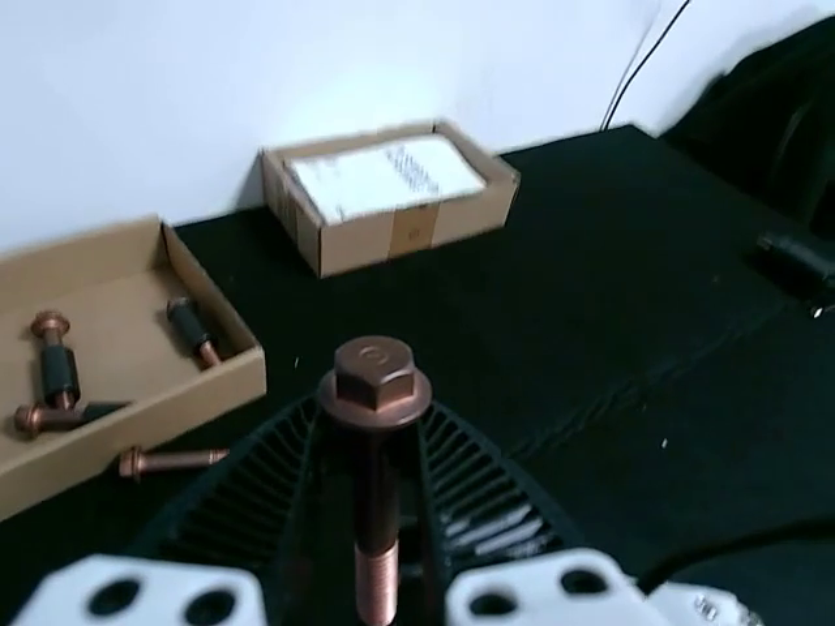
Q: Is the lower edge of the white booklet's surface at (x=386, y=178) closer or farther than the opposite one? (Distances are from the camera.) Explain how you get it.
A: Normal (right, down, forward): (0.14, -0.69, -0.71)
Result: closer
